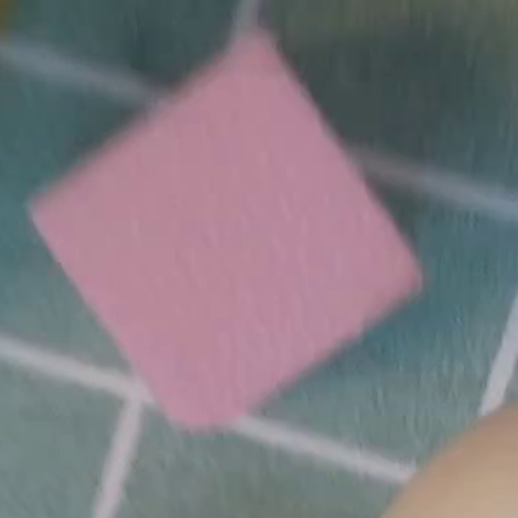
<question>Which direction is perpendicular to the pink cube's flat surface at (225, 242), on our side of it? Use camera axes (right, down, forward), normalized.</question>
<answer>[0.00, 0.12, -0.99]</answer>
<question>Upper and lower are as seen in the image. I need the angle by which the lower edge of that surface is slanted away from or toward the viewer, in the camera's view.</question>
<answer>Away by 6°</answer>
